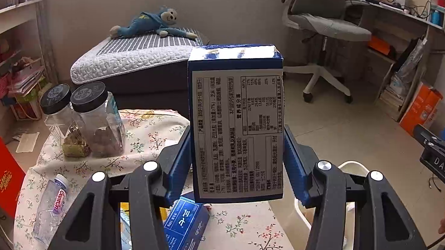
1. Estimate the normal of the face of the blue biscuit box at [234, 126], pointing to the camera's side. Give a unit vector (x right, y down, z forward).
(-0.05, 0.14, -0.99)
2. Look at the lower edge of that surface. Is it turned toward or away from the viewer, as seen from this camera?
away
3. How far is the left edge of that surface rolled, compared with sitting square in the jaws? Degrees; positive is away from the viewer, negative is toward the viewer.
-1
